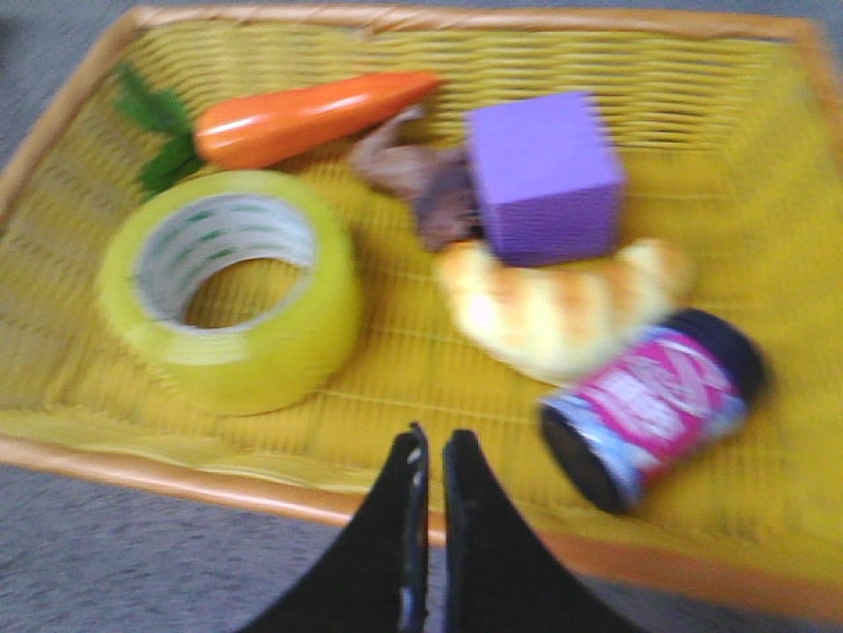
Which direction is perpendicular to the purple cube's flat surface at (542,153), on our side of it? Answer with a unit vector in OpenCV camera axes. x=-0.13, y=-0.49, z=-0.86
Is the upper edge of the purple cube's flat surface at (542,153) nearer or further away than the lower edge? Further away
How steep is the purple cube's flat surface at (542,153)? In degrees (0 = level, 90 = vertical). 3 degrees
